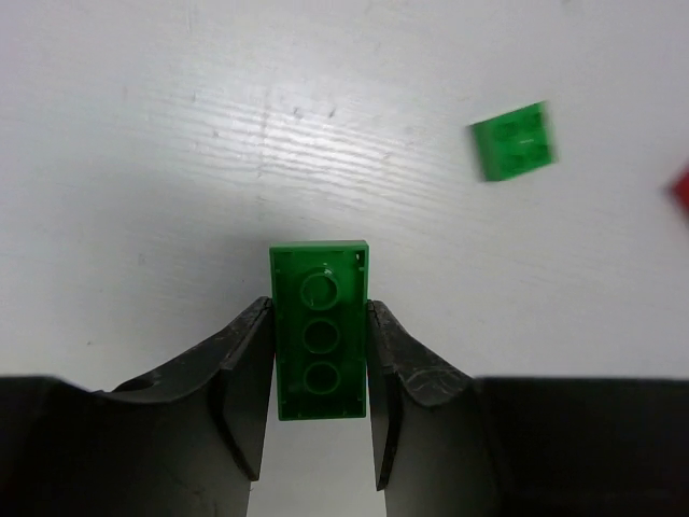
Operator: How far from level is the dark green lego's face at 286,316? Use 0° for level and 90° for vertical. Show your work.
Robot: Normal (right, down, forward): [0.10, 0.20, -0.97]
Up: [0.16, 0.18, -0.97]
Result: 3 deg
